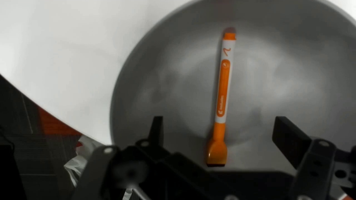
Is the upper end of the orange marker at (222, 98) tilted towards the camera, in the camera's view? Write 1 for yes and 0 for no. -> 1
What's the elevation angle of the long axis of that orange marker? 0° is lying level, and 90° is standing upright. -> 5 degrees
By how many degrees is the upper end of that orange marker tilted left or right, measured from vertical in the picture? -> right by 6 degrees
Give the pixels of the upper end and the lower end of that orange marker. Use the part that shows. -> (230, 27) and (215, 167)
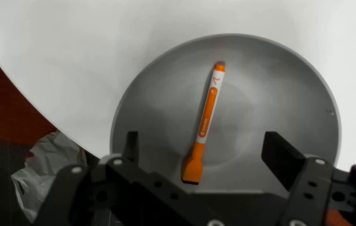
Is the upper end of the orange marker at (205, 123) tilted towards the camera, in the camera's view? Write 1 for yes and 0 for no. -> 1
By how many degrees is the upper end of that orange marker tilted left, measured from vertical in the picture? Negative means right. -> -15
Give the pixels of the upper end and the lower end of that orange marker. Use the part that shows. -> (222, 61) and (188, 183)
